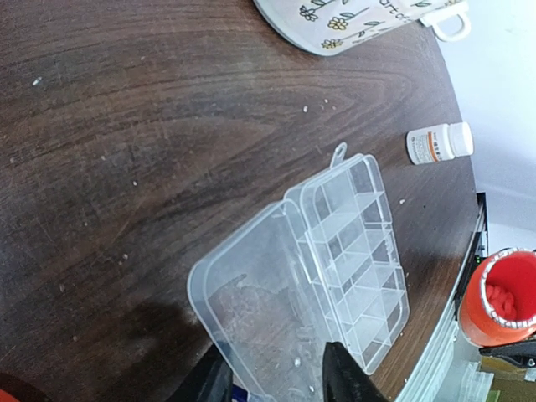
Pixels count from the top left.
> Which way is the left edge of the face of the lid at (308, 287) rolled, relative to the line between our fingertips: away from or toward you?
toward
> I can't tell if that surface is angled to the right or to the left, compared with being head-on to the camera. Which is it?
right
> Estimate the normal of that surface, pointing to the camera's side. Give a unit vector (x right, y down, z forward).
x=0.53, y=-0.09, z=-0.84
